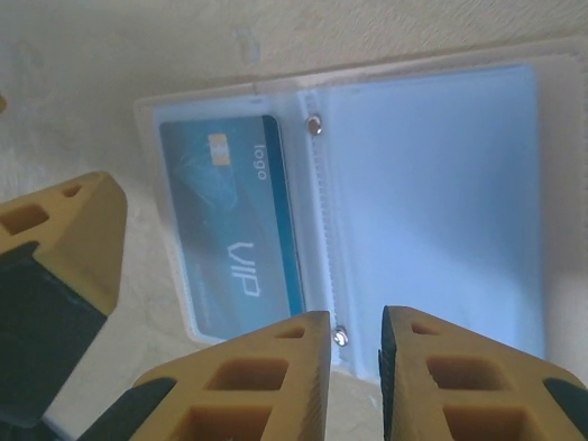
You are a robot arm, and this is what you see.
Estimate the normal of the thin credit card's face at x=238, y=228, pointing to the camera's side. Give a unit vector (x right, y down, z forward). x=-0.55, y=0.32, z=-0.77
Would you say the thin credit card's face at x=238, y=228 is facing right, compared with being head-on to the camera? No.
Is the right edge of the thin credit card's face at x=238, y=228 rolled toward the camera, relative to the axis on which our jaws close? Yes.
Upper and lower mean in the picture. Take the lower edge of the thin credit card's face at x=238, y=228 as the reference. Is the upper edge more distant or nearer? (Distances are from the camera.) Nearer.
